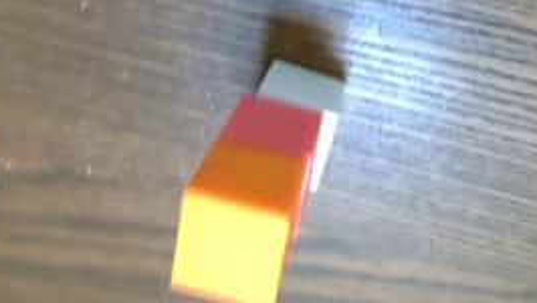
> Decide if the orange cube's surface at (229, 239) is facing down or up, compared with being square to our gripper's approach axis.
Up
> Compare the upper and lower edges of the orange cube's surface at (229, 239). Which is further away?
The lower edge
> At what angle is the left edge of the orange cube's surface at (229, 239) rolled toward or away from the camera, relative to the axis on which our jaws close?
Away from the camera by 15°
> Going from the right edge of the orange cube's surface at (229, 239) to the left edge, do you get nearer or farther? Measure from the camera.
Farther
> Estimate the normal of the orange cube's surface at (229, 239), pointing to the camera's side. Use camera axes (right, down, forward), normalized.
(-0.31, 0.41, -0.86)
